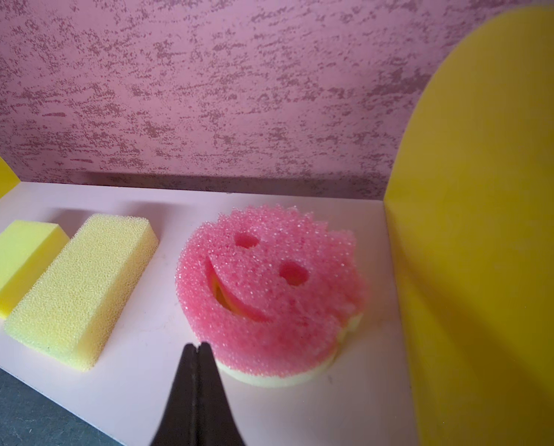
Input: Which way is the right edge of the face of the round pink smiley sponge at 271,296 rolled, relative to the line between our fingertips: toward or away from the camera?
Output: toward the camera
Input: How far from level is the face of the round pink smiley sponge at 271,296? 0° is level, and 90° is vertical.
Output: 5 degrees
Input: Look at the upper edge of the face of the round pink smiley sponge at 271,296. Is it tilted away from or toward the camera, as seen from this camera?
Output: away from the camera
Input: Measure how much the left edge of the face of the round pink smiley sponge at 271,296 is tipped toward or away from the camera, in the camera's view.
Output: toward the camera by 4 degrees
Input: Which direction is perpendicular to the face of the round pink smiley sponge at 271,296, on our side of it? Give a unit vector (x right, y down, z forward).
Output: [0.06, -0.68, -0.73]
